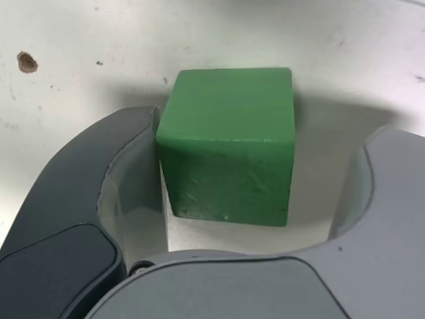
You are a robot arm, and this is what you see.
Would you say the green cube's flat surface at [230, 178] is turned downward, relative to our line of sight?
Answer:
yep
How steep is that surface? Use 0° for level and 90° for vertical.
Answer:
4°
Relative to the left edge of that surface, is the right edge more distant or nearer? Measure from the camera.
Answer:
nearer
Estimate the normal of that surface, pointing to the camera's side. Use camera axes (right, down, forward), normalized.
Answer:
[-0.14, 0.65, -0.75]
